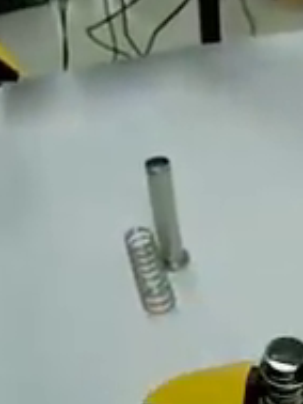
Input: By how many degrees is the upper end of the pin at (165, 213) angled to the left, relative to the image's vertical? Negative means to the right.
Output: 9
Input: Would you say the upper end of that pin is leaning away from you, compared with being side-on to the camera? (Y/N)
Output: N
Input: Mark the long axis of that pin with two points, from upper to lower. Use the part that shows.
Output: (157, 156) and (174, 269)
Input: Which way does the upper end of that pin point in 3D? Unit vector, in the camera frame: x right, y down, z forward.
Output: x=-0.13, y=-0.83, z=-0.54
